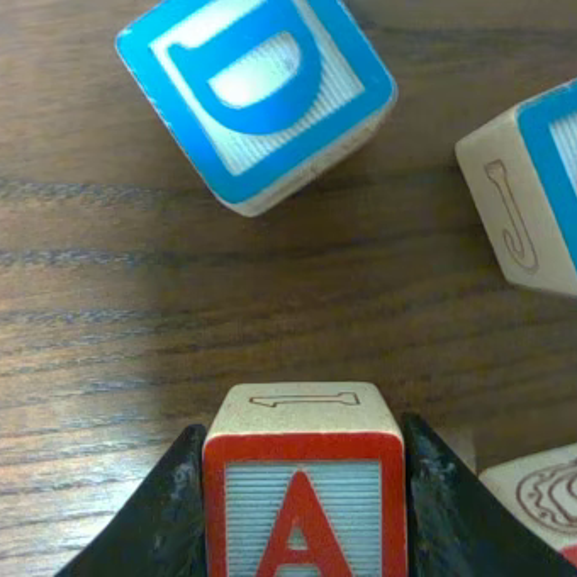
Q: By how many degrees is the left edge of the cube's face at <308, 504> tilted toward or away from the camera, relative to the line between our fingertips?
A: 1° toward the camera.
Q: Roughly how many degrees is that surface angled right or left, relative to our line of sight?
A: 2° right.
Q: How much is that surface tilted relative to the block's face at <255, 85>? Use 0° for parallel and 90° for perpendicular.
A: 4°.
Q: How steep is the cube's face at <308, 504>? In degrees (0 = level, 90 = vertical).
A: 3°.
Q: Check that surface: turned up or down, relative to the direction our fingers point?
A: Up.
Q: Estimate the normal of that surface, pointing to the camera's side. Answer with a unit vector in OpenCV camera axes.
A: x=0.00, y=0.01, z=-1.00
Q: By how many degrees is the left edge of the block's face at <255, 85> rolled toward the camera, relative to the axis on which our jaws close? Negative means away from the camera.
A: -1
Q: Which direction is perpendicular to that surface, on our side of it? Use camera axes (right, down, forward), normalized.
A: x=-0.02, y=0.07, z=-1.00
